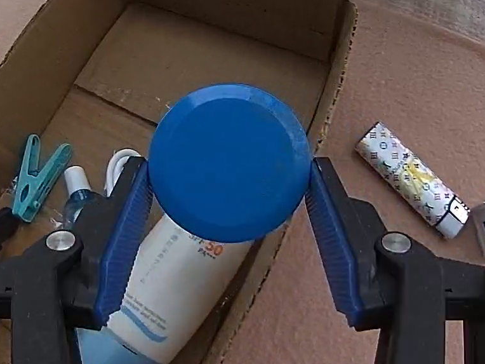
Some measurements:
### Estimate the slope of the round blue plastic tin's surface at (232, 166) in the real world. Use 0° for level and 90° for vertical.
16 degrees

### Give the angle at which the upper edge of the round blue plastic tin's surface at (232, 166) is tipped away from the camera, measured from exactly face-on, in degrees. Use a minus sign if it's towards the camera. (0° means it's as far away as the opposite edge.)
0

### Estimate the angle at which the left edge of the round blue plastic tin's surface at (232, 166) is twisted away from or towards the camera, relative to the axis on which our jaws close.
Away from the camera by 2 degrees

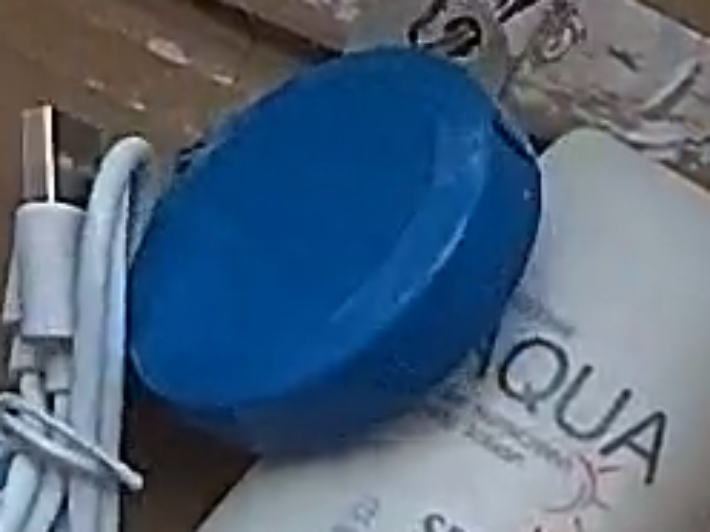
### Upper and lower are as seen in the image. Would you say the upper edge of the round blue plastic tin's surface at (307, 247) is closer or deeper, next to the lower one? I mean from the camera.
Deeper

